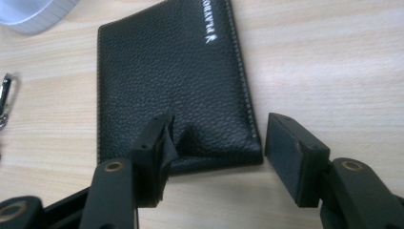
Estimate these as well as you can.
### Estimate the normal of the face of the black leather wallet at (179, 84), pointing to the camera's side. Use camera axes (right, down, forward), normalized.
x=-0.31, y=-0.21, z=-0.93

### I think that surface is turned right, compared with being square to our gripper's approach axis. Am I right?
No.

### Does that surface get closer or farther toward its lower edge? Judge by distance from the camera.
Closer.

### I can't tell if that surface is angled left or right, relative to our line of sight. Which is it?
Left.

